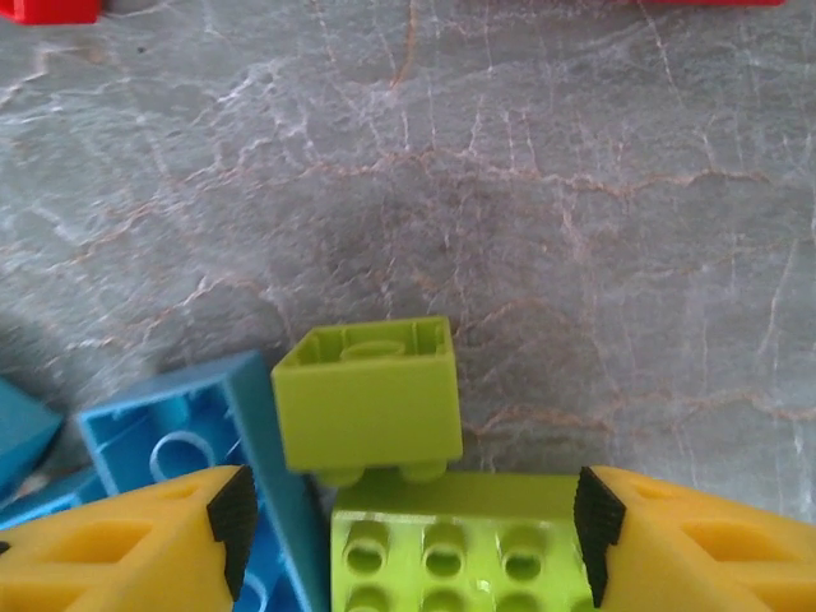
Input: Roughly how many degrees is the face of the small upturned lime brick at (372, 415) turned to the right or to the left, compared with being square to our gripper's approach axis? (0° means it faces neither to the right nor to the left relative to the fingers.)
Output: 2° to the left
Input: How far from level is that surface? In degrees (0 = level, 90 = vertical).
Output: 0°
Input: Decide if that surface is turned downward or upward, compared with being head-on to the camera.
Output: downward
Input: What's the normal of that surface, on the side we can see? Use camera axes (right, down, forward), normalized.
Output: [-0.04, 0.18, -0.98]
